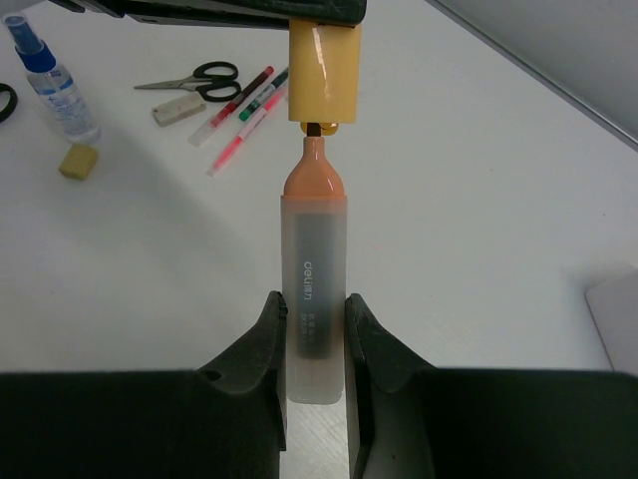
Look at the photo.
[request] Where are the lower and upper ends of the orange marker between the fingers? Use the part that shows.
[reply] (313, 403) and (315, 124)
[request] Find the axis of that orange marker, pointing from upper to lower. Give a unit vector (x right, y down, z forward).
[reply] x=-0.01, y=0.98, z=0.19
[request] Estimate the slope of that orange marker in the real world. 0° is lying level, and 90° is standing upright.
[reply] 35°
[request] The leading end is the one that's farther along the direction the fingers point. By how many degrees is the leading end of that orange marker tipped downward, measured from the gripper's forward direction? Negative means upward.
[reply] -53
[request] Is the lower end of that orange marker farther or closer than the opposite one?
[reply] Farther
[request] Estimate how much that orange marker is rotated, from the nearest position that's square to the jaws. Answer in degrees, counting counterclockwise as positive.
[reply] -1
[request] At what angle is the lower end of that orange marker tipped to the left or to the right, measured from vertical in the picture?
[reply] 0°
